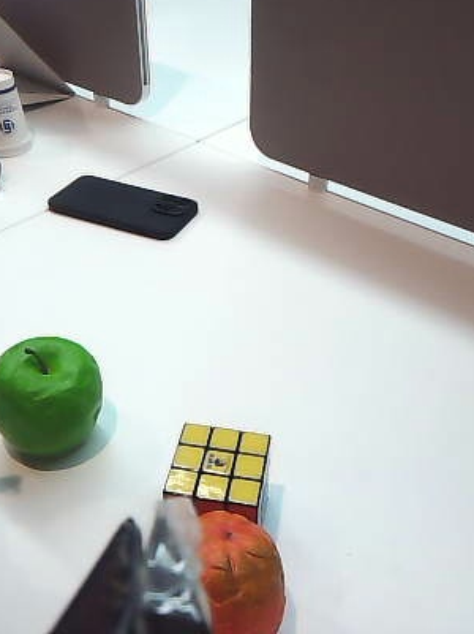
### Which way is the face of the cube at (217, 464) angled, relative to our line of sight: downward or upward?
Up

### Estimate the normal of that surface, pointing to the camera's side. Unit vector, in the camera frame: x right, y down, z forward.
x=0.01, y=-0.79, z=-0.61

